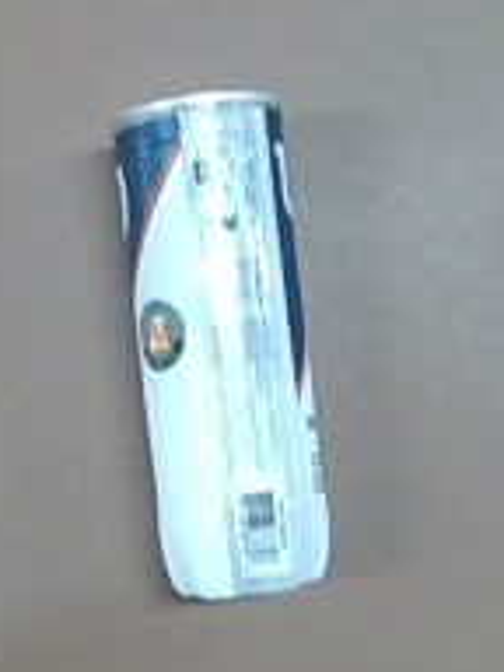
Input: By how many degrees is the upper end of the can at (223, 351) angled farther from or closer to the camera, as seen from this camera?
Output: 2 deg farther
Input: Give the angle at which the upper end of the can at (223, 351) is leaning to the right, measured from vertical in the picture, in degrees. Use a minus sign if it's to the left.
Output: -7
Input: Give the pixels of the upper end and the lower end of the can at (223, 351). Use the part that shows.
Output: (190, 95) and (254, 595)
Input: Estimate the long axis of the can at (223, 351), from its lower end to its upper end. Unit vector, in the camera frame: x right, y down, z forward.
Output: (-0.13, -0.99, 0.04)
